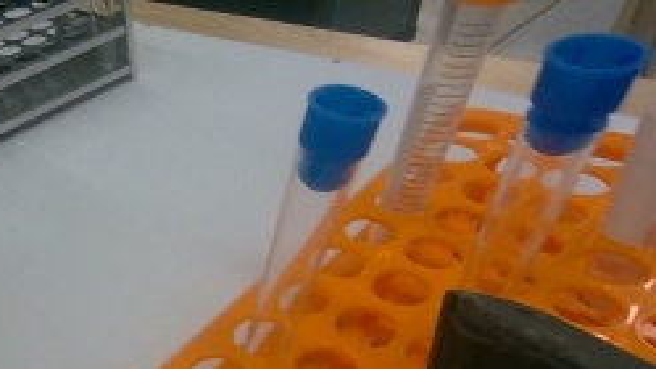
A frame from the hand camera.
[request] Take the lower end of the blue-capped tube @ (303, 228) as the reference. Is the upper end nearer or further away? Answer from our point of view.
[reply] Nearer.
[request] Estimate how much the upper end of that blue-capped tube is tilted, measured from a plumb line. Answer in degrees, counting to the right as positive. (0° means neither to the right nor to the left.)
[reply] 9
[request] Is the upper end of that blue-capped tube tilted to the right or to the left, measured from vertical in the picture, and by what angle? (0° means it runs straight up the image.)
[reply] Right by 19°.
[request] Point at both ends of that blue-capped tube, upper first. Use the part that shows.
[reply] (351, 86) and (259, 355)
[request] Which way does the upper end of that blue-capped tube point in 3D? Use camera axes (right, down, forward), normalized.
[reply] [0.24, -0.78, -0.57]
